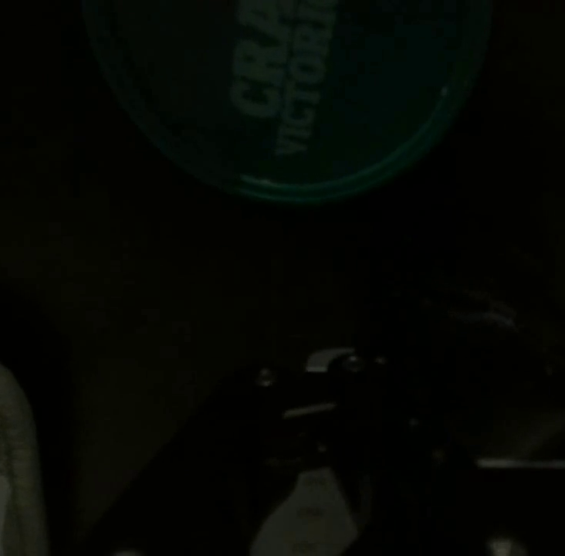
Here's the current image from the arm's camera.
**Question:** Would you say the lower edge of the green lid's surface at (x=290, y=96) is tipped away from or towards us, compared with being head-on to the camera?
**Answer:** away

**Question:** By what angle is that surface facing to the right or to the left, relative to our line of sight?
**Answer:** left by 3°

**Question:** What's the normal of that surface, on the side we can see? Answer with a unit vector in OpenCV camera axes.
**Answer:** x=-0.06, y=0.51, z=-0.86

